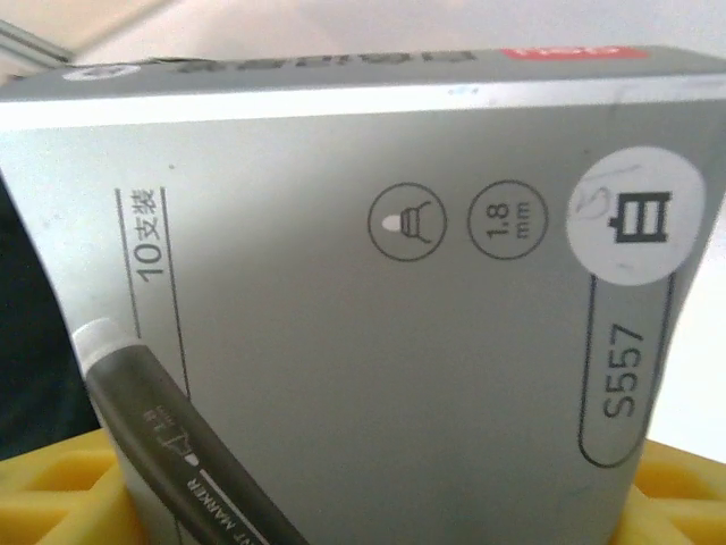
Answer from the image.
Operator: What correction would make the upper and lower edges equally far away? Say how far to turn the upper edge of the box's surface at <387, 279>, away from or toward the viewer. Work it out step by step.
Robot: Normal (right, down, forward): x=-0.03, y=0.28, z=-0.96
Result: turn it 17° away from the viewer
